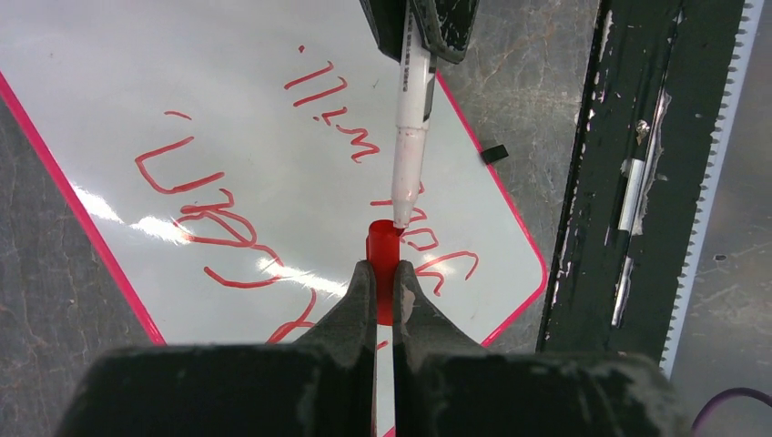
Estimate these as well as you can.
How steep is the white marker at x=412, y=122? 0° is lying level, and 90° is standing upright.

6 degrees

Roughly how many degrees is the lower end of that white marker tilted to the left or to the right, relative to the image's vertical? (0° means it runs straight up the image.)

Left by 5 degrees

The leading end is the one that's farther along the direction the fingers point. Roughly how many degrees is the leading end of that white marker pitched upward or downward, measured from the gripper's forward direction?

Up by 53 degrees

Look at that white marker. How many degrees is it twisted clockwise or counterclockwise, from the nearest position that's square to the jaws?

CW by 6 degrees

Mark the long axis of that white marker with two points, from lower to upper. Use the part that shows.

x=402, y=228 and x=422, y=3

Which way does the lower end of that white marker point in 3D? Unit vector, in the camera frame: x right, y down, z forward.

x=-0.07, y=0.97, z=0.22

